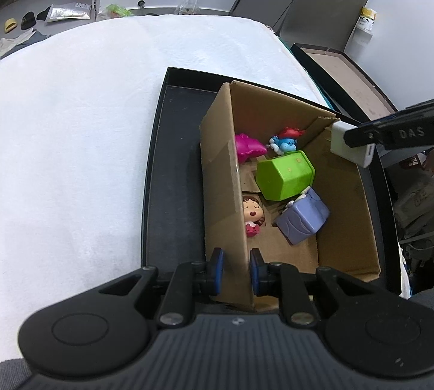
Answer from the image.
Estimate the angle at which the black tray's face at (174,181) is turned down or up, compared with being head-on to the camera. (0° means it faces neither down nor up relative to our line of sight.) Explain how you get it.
Normal (right, down, forward): (0.28, -0.38, -0.88)
Result: Up by 25°.
